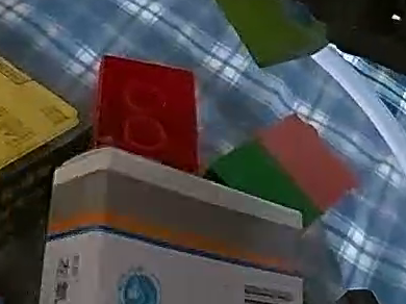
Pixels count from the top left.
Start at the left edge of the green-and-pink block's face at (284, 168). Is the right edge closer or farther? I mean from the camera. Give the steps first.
Normal (right, down, forward): [0.30, -0.52, -0.80]
Result: farther
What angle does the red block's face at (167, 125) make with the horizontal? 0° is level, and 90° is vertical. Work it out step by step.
Normal (right, down, forward): [0.29, -0.62, -0.73]
Up: [0.27, -0.52, -0.81]
Result: 8 degrees
